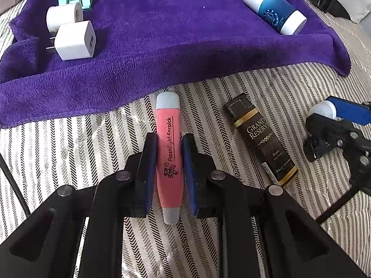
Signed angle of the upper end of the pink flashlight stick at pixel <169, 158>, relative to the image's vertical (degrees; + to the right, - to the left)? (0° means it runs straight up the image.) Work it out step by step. Ends: upper <168, 91>; lower <171, 224>
Result: -1
